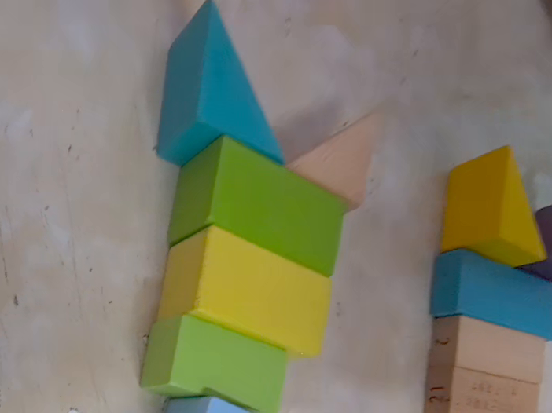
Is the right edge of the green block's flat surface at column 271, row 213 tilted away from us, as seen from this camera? Yes.
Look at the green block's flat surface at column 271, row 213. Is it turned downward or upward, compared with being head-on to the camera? Up.
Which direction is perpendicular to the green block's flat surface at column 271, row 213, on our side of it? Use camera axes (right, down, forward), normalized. x=0.64, y=-0.29, z=-0.71
